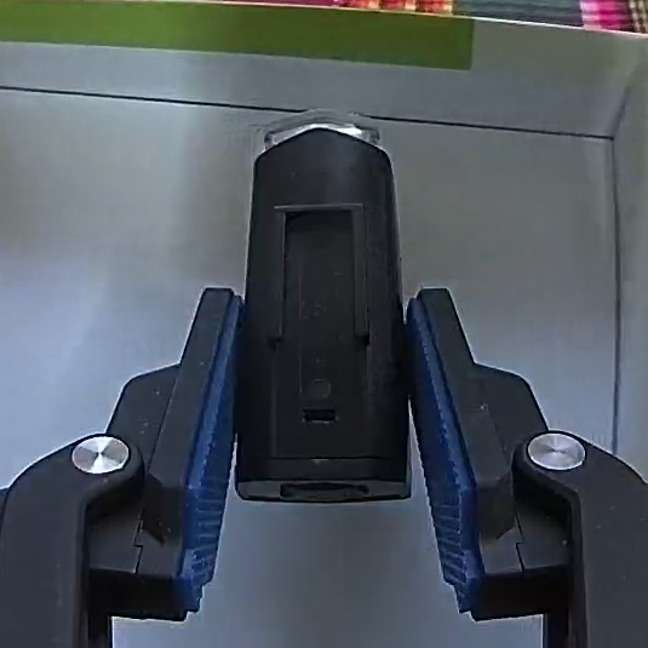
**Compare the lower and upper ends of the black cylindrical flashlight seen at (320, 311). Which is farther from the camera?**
upper

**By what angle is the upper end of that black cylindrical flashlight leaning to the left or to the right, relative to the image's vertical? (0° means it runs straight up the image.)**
right by 1 deg

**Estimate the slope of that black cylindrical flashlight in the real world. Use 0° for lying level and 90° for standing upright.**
5 deg

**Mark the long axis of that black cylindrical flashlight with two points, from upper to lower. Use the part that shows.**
(322, 118) and (318, 503)

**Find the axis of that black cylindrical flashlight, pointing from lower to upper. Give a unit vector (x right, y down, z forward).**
x=0.01, y=-0.96, z=0.29

